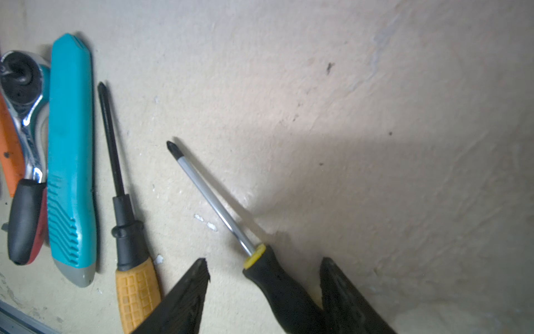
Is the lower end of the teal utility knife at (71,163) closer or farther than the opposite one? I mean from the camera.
Farther
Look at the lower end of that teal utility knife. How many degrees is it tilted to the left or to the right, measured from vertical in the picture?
0°
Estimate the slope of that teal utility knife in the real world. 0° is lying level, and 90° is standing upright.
3°
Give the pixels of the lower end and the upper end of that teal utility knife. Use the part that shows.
(71,291) and (71,34)
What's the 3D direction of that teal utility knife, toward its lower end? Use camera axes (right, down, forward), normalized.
(-0.18, 0.97, 0.18)
